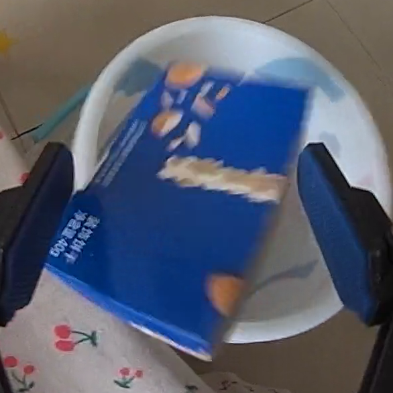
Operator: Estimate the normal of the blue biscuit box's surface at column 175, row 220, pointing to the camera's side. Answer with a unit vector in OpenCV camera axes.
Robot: [-0.10, -0.27, -0.96]
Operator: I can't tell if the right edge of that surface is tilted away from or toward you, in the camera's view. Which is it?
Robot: toward
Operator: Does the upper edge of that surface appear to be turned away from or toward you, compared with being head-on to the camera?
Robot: away
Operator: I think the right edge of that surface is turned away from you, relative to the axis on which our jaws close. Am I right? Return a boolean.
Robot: false
